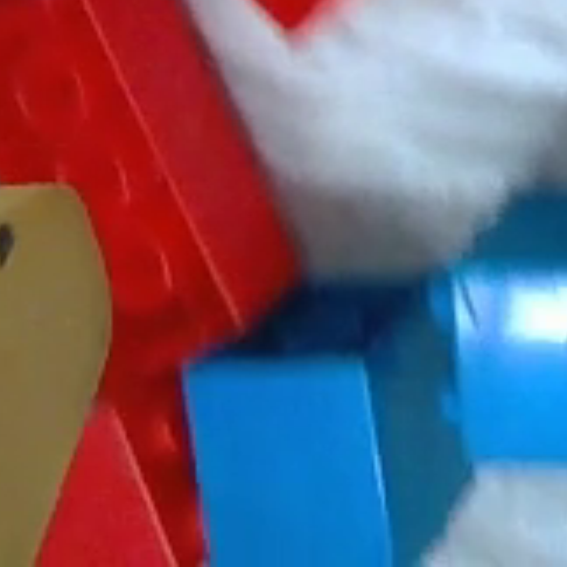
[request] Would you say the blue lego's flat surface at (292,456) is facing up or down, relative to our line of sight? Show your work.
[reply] Normal (right, down, forward): x=-0.47, y=0.39, z=-0.79
Result: Down.
